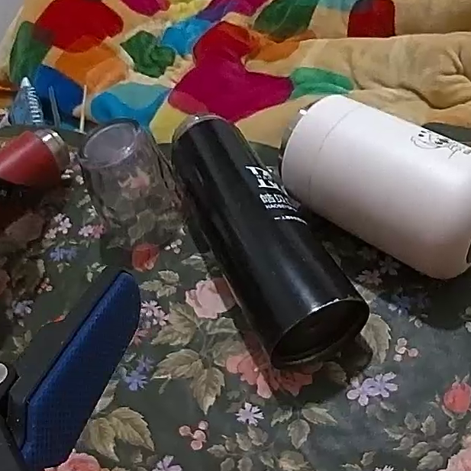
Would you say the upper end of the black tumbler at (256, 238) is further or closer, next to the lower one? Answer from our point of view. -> Further
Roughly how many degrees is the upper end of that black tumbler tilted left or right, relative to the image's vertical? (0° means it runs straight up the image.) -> 33 deg left
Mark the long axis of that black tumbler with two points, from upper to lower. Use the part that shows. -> (185, 120) and (333, 352)
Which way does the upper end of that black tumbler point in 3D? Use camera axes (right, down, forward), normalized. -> [-0.38, -0.65, 0.65]
